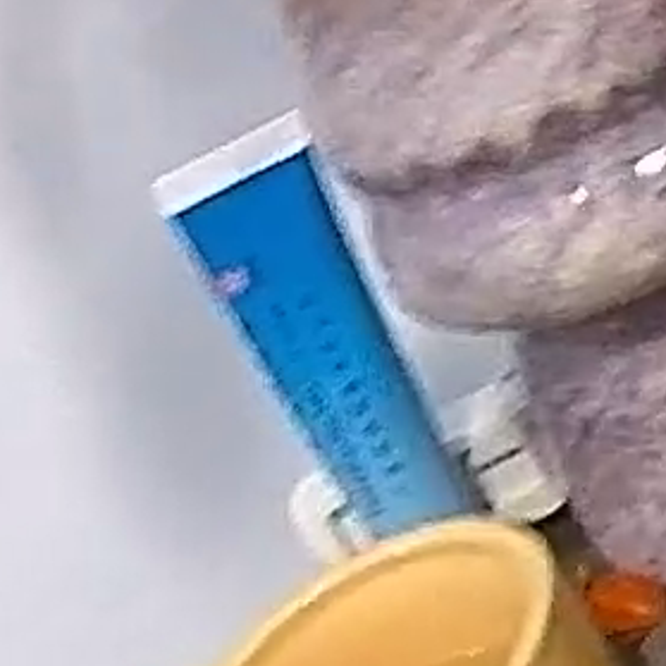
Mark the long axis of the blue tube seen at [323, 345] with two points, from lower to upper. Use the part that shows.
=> [437, 546] and [217, 140]
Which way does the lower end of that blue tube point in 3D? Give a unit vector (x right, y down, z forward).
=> (0.49, 0.83, 0.26)
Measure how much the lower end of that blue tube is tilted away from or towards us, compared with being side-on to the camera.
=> Away from us by 16°
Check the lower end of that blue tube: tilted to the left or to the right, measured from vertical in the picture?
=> To the right
